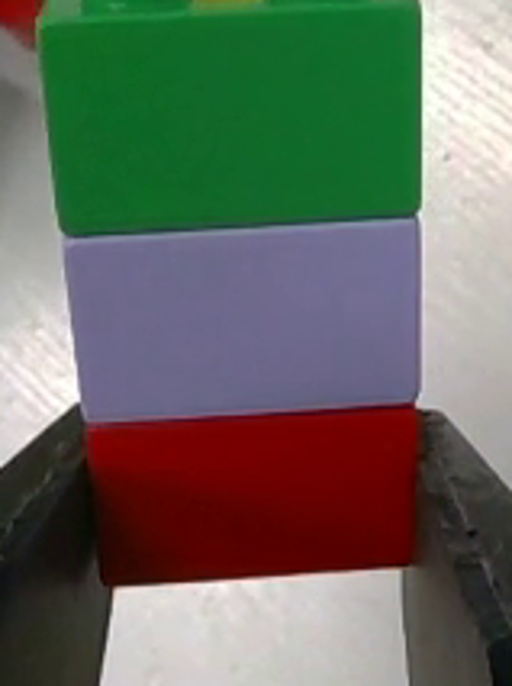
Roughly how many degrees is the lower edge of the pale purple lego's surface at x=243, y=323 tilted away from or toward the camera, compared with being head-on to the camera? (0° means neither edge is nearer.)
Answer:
29 degrees away from the camera
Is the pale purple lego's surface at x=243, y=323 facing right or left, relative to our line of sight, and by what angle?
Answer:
0 degrees
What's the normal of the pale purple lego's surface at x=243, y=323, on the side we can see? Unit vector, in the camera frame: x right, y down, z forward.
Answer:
[0.01, 0.50, -0.86]
